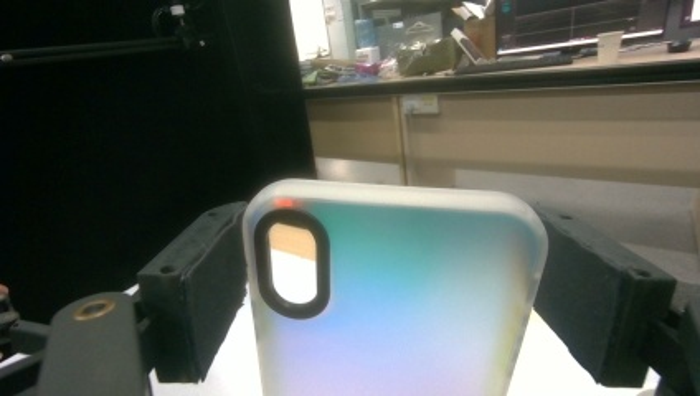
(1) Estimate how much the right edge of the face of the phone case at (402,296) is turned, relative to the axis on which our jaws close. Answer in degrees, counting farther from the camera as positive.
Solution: -5
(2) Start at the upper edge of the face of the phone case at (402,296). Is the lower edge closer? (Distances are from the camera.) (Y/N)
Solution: N
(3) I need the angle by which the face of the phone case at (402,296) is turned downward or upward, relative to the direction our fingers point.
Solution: Down by 1°
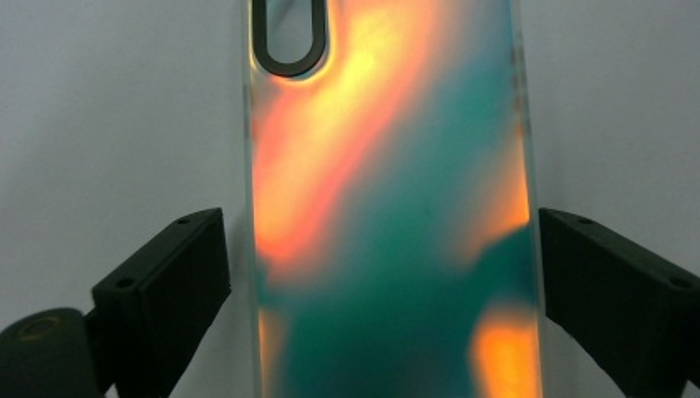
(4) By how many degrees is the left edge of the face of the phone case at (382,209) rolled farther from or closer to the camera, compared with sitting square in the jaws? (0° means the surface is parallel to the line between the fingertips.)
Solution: Farther by 2°
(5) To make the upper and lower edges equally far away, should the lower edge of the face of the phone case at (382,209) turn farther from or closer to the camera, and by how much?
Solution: Turn it farther from the camera by 2°
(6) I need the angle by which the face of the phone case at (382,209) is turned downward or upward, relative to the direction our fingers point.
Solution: Up by 22°
